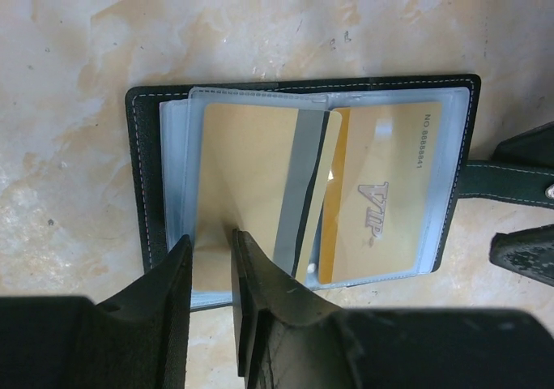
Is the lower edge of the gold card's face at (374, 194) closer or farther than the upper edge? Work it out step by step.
Normal (right, down, forward): x=0.43, y=0.30, z=-0.85
Result: Farther.
